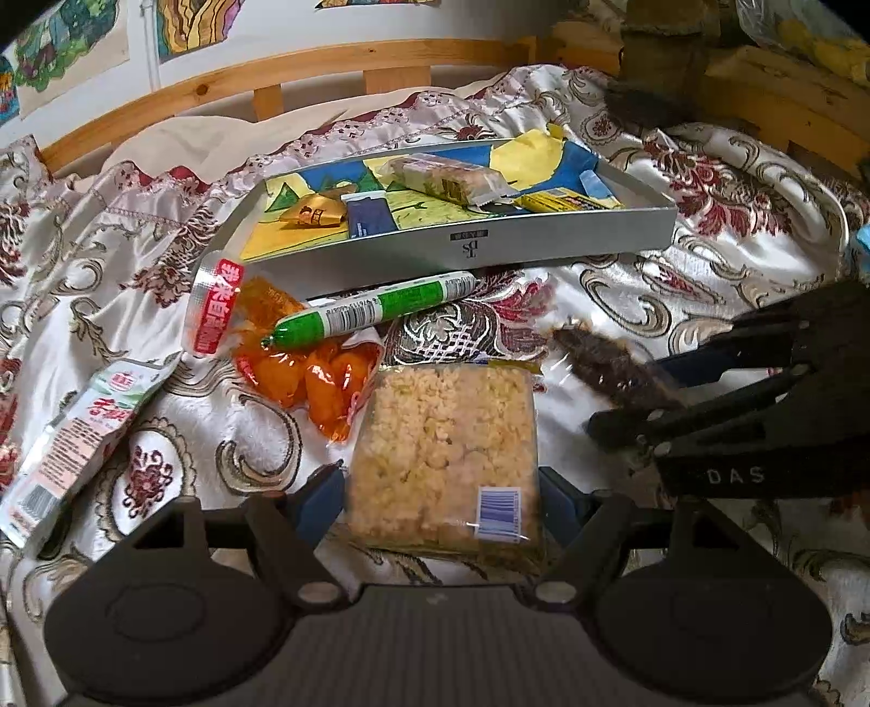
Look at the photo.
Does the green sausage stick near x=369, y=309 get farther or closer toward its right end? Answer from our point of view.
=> Farther
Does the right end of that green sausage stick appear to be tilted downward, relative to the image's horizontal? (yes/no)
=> No
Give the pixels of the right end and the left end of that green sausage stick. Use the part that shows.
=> x=477, y=278 and x=264, y=344
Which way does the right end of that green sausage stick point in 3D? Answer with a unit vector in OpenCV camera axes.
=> x=0.75, y=-0.31, z=0.59
